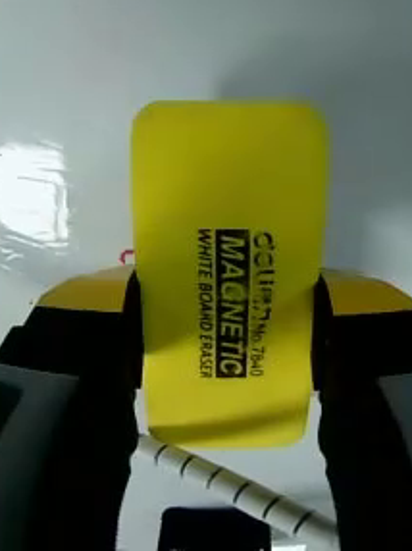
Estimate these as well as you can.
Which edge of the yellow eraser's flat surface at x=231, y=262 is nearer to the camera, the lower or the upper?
Upper.
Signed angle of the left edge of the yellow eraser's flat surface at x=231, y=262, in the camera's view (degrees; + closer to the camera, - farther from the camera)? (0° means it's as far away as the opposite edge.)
4
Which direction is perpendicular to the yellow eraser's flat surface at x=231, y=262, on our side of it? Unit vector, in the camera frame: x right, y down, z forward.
x=0.00, y=0.37, z=-0.93
